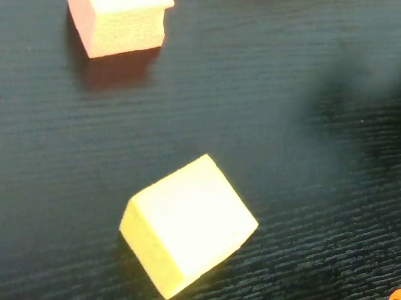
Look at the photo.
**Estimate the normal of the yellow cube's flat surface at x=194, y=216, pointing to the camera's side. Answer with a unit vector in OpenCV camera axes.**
x=0.22, y=-0.43, z=-0.87

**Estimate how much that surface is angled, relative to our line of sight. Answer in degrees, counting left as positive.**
-13

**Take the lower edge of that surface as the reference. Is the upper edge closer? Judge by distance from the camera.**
no

